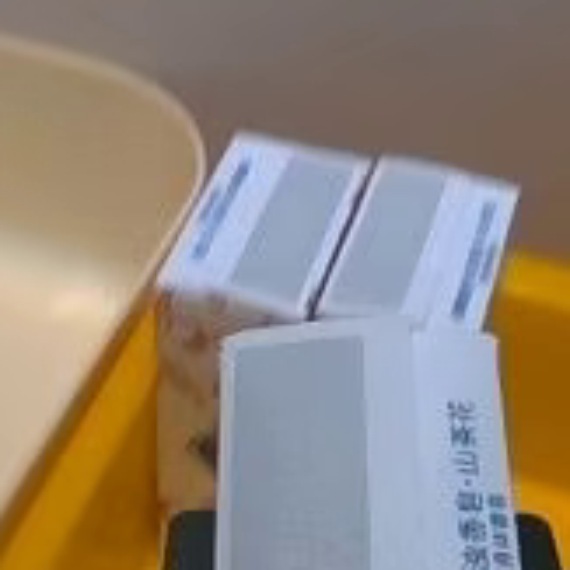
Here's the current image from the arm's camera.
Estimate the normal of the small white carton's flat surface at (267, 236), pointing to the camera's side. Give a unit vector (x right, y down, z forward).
[0.02, -0.75, -0.66]

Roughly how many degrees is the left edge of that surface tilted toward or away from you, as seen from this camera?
1° toward

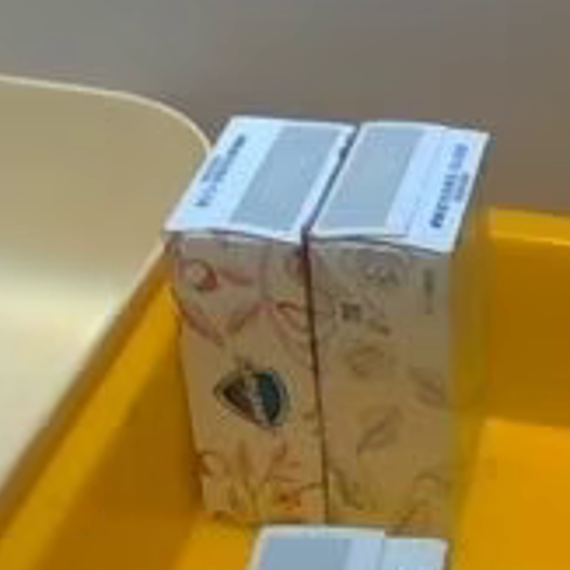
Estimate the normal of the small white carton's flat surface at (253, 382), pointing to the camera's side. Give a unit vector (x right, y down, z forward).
[-0.24, 0.55, -0.80]

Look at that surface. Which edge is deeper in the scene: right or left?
left

